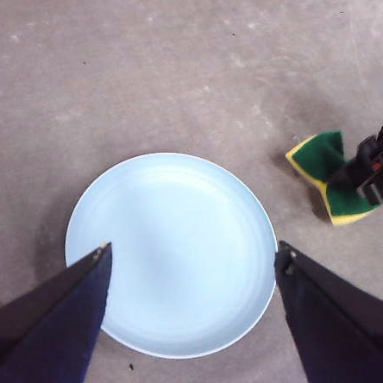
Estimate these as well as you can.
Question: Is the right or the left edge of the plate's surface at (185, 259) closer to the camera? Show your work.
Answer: Normal (right, down, forward): (0.19, -0.47, -0.86)
Result: Left

